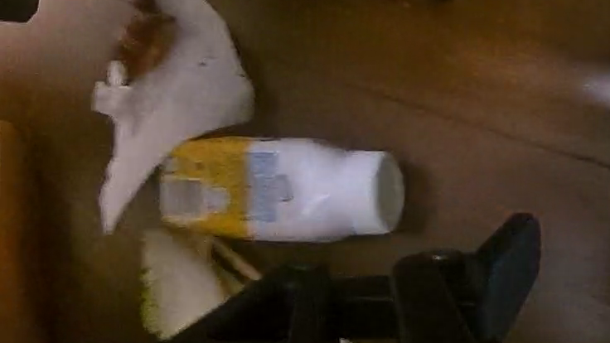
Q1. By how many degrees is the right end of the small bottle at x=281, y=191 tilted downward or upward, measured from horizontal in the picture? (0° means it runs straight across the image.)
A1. 3 degrees down

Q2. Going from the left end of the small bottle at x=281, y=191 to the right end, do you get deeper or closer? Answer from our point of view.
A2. Closer

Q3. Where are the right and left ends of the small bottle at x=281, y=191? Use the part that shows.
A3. x=404, y=195 and x=160, y=183

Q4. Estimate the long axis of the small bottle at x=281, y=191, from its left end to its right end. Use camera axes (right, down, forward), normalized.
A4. (0.89, 0.01, -0.46)

